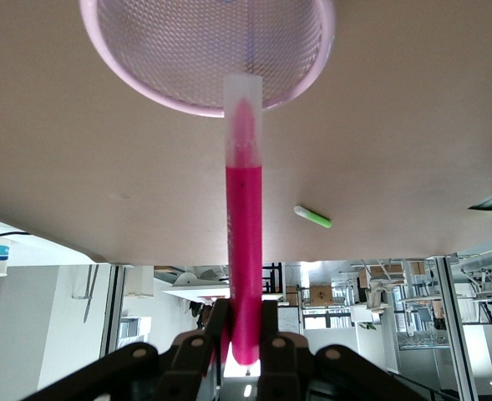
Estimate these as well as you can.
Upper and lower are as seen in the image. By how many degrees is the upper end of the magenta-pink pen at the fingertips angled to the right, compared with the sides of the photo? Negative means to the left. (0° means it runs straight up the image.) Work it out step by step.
Ends: upper (242, 73); lower (246, 364)
Result: -1
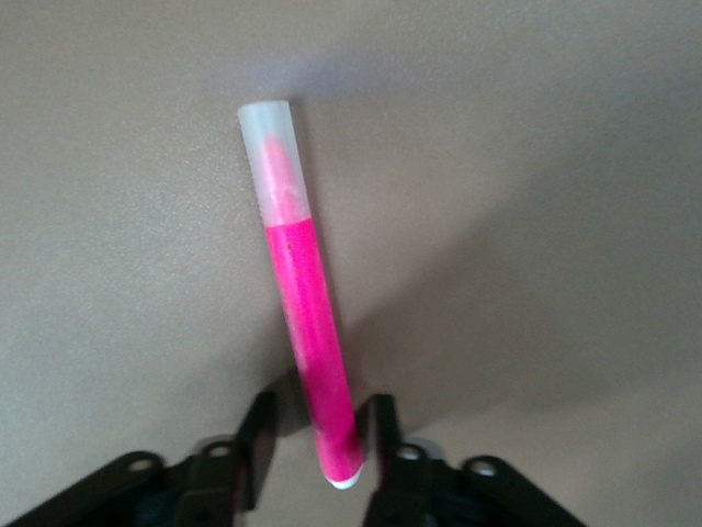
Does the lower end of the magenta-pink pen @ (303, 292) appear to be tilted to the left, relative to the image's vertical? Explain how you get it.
Ends: lower (346, 488); upper (261, 101)
Result: No.
